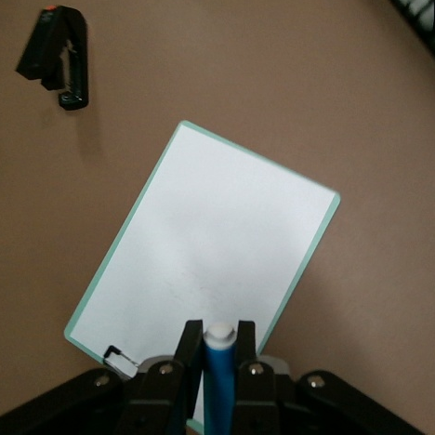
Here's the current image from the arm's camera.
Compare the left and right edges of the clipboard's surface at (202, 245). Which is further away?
the left edge
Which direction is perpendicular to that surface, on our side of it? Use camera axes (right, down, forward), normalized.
(-0.25, -0.15, -0.96)
